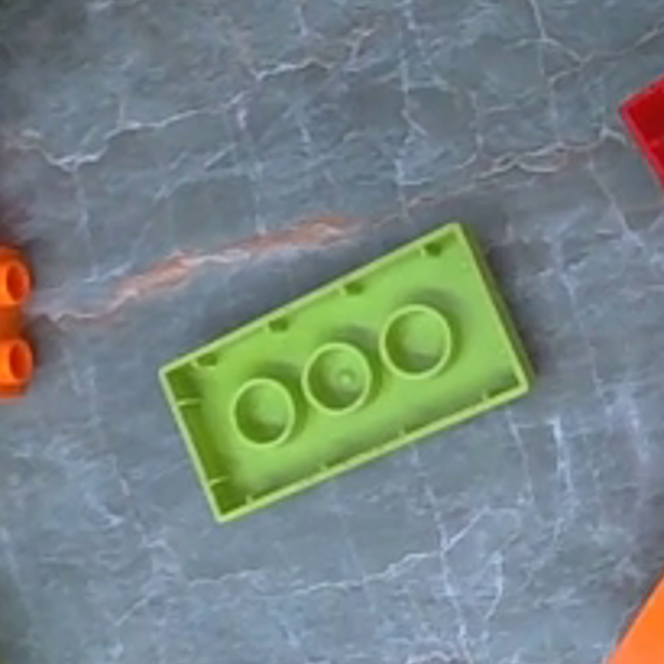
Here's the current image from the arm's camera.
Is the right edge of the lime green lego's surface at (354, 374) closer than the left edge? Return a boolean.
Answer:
True
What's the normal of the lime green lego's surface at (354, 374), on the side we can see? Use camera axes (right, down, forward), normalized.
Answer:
x=-0.37, y=-0.01, z=-0.93
